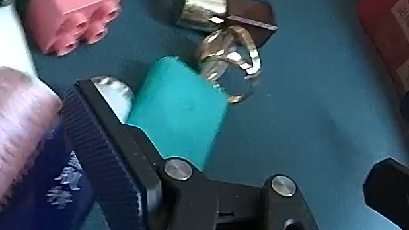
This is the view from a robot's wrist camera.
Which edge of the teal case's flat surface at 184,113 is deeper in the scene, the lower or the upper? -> upper
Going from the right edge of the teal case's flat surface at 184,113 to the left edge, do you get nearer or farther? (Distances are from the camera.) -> nearer
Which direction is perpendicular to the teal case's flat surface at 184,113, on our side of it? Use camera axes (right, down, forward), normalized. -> x=0.55, y=-0.36, z=-0.75
